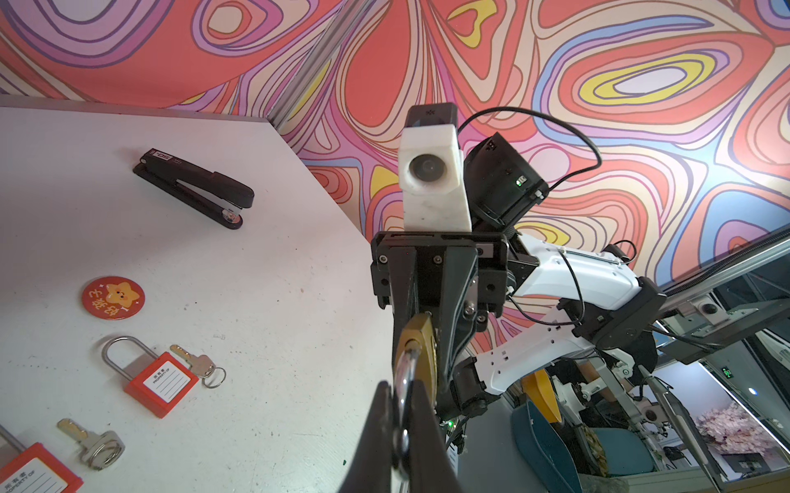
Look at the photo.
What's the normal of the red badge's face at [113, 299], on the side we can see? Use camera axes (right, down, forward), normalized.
(0.75, -0.55, -0.37)

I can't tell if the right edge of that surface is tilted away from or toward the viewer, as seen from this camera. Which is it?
Away

